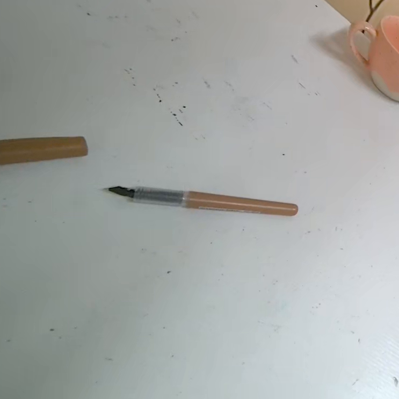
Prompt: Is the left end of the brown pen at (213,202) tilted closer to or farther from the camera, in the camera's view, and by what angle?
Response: 7° closer to the camera.

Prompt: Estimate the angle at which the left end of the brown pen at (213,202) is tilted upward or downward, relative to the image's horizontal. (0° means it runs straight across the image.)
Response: 6° upward.

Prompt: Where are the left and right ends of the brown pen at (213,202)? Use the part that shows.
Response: (106,191) and (297,210)

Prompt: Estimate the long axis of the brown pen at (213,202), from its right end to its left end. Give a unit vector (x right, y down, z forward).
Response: x=-0.98, y=-0.16, z=-0.09

